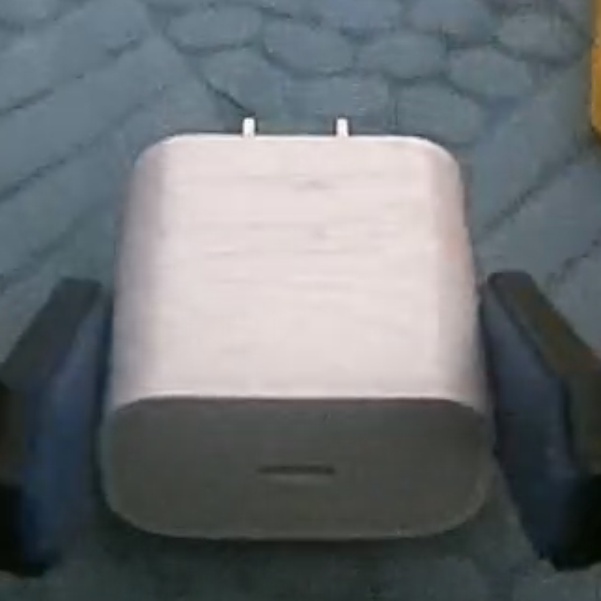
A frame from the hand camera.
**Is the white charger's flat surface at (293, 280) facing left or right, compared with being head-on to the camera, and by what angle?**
1° right

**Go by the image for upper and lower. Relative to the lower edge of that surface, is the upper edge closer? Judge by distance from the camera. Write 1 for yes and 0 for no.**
0

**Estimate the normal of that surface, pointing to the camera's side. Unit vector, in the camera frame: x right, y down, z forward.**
(0.02, -0.65, -0.76)

